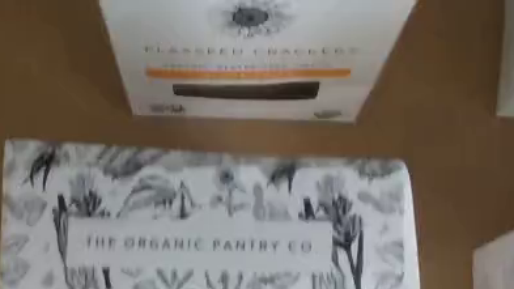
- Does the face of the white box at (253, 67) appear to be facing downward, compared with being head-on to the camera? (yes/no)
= yes
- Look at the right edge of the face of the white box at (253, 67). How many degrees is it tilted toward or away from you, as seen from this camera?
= 0 deg
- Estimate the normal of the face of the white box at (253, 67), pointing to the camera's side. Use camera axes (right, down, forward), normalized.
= x=0.00, y=0.95, z=-0.31
